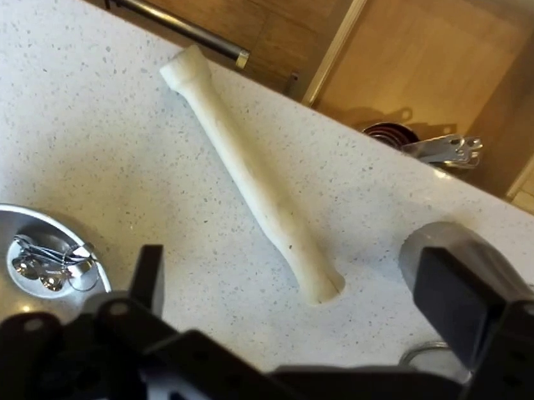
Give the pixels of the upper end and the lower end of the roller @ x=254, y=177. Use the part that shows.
x=176, y=55 and x=331, y=299
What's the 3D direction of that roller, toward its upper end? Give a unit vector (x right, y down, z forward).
(-0.53, -0.83, -0.16)
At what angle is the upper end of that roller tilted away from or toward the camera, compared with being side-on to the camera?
7° toward
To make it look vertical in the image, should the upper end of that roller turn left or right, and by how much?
turn it 32° right
